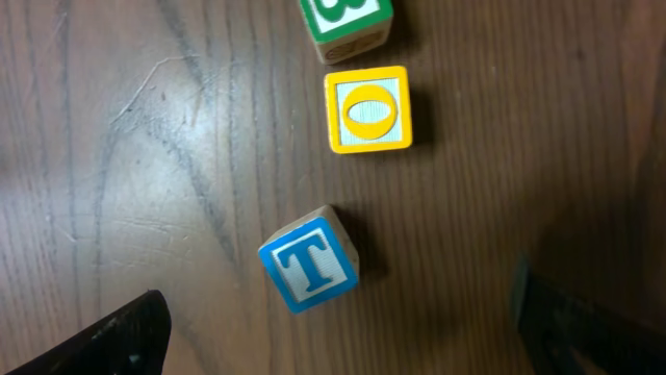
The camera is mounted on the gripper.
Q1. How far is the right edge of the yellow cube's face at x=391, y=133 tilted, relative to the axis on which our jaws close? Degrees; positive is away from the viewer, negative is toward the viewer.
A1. -4

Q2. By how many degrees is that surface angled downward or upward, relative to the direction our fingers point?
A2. up by 18°

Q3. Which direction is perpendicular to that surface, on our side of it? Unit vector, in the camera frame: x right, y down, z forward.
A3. (-0.06, 0.11, -0.99)

